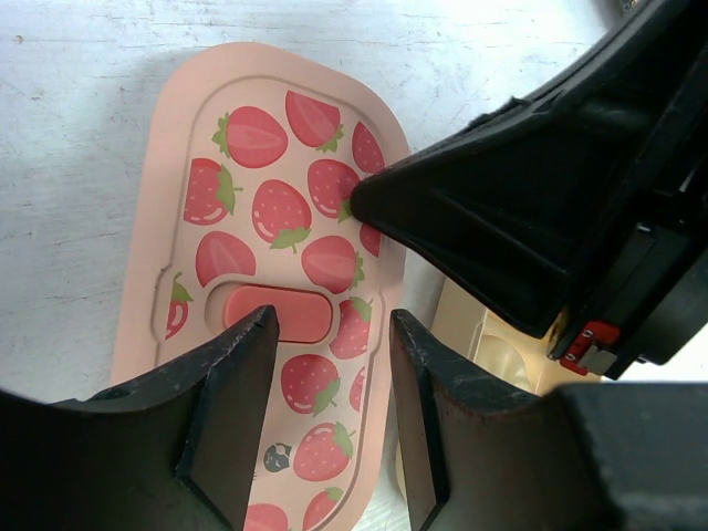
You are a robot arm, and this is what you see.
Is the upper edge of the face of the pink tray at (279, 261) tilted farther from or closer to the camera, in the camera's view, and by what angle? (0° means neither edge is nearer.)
0 degrees
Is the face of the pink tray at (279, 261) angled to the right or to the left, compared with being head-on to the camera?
to the right
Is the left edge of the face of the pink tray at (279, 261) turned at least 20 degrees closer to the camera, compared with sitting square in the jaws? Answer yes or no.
yes
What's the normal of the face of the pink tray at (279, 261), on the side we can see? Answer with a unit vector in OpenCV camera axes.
[0.48, 0.01, -0.88]
